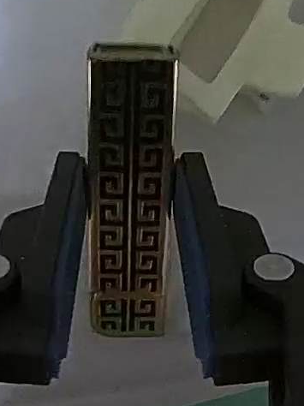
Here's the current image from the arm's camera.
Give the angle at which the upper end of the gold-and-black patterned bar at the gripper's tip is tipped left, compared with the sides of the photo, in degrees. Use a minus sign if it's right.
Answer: 0
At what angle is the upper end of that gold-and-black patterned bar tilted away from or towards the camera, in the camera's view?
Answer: Towards the camera by 25°.
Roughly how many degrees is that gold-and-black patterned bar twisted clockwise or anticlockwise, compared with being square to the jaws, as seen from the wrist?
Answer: 0°.
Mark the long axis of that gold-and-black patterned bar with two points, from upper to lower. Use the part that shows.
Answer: <129, 44> and <128, 336>
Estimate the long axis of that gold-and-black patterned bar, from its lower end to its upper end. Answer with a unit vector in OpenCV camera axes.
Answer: x=0.01, y=-0.91, z=-0.41
